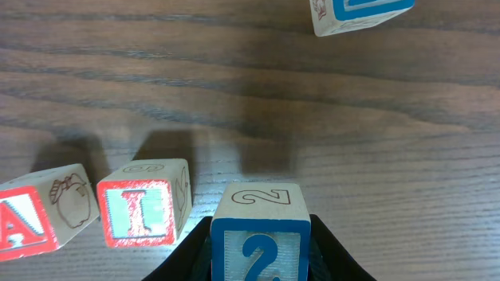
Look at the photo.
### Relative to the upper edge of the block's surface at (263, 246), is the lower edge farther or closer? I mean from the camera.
Farther.

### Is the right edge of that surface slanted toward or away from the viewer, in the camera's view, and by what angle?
3° away.

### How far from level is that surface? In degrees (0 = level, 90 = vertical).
6°.

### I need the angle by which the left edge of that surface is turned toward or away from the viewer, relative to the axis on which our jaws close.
1° toward.

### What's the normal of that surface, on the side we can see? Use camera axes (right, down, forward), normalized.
(0.00, 0.10, -0.99)

